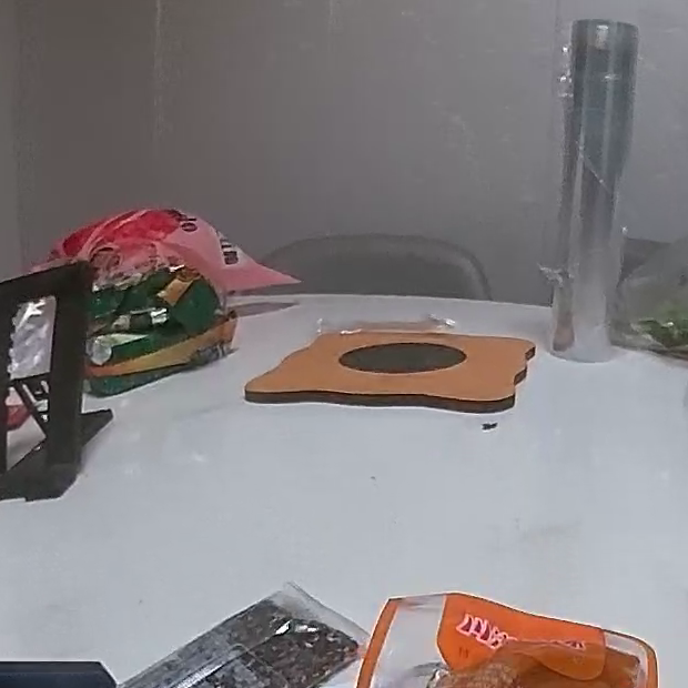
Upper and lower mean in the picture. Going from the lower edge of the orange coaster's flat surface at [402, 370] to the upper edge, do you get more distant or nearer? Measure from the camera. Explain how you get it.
Normal (right, down, forward): (-0.05, -0.97, -0.24)
Result: More distant.

